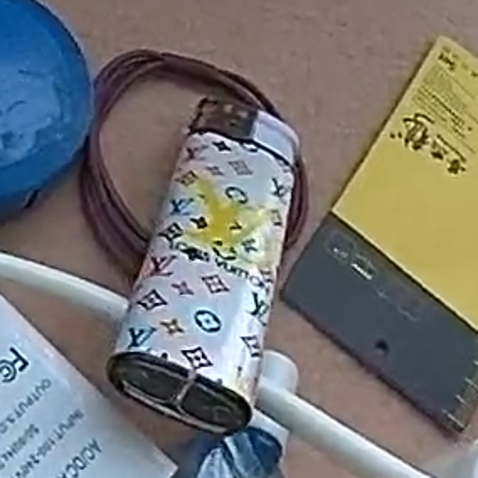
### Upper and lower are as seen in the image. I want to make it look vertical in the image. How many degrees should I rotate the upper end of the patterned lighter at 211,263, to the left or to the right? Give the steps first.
Ends: upper 248,103; lower 171,422
Result: turn it 14 degrees to the left

